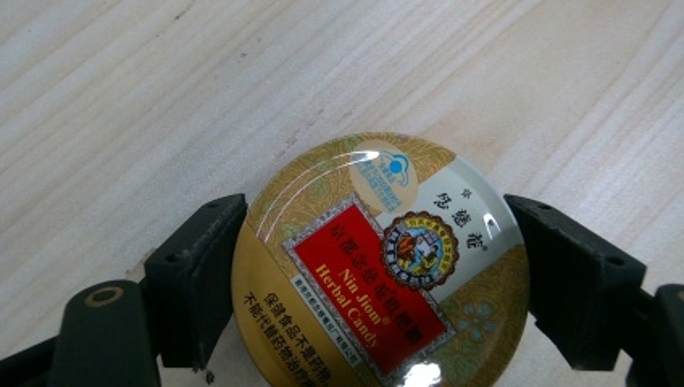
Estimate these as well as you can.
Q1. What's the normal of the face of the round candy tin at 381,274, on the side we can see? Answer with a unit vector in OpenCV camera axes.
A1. [0.00, -0.11, -0.99]

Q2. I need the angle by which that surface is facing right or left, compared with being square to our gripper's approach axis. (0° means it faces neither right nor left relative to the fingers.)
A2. 0 deg

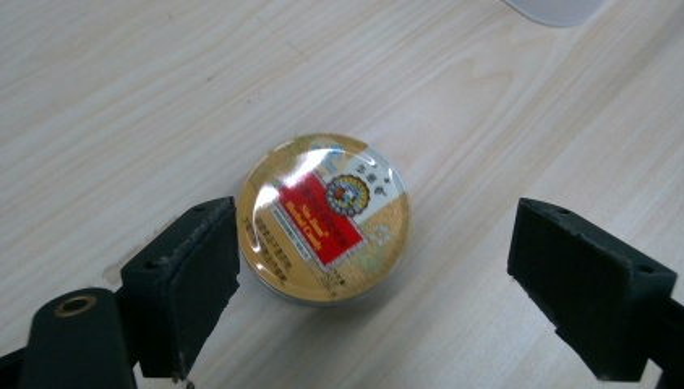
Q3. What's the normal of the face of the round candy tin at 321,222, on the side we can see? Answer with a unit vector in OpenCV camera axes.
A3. [0.03, -0.34, -0.94]

